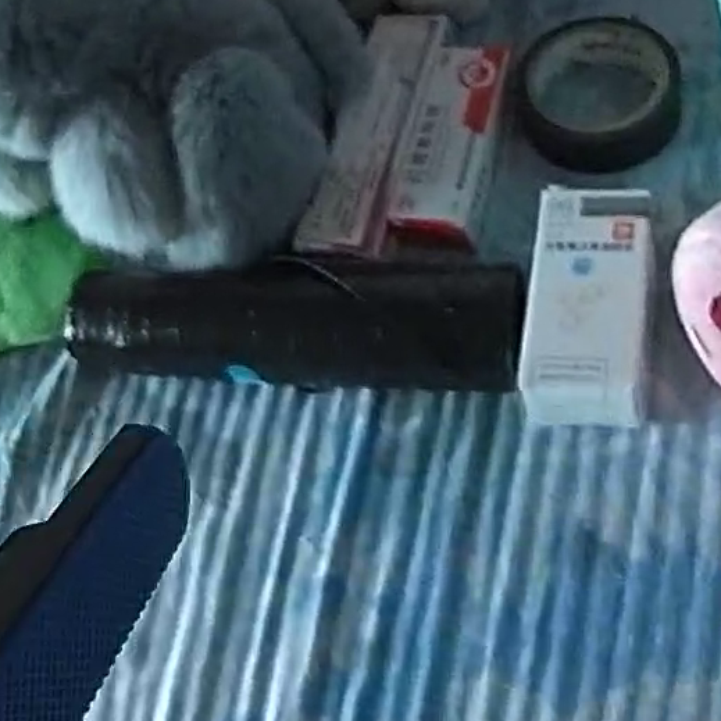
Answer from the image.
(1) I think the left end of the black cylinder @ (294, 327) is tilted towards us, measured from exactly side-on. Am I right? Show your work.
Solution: Ends: left (65, 328); right (525, 319)
Axis, right to left (right, down, forward): x=-0.94, y=0.02, z=0.34
Result: no
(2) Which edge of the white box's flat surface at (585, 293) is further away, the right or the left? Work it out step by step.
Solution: Normal (right, down, forward): x=-0.36, y=-0.37, z=-0.86
Result: the left edge
